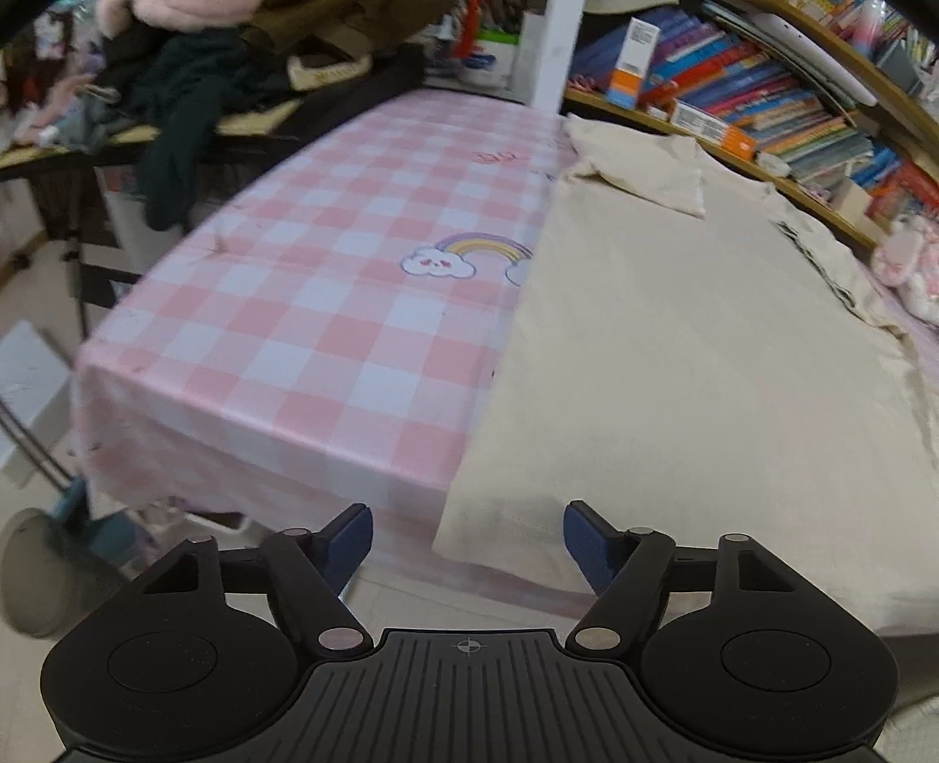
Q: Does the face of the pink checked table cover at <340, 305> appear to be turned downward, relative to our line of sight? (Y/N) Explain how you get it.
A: Normal (right, down, forward): x=0.16, y=-0.63, z=-0.76
Result: N
